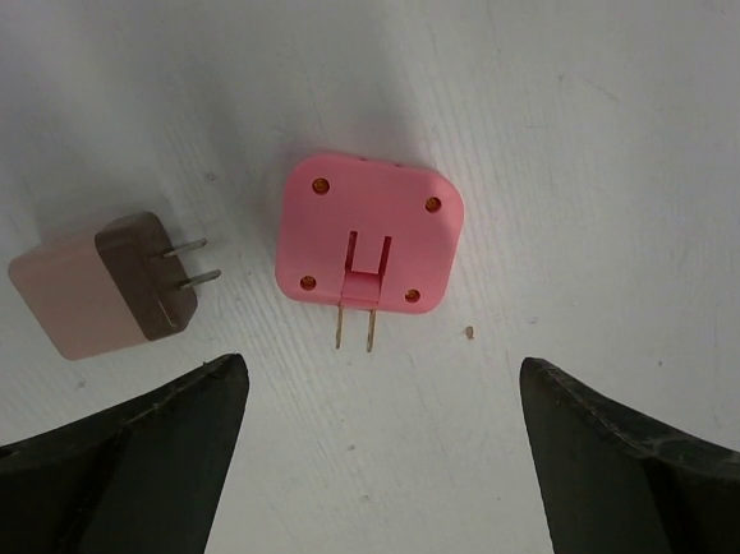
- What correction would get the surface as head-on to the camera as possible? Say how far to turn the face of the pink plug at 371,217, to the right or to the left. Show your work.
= Normal (right, down, forward): [0.08, 0.36, -0.93]
Result: turn it to the left by 5 degrees
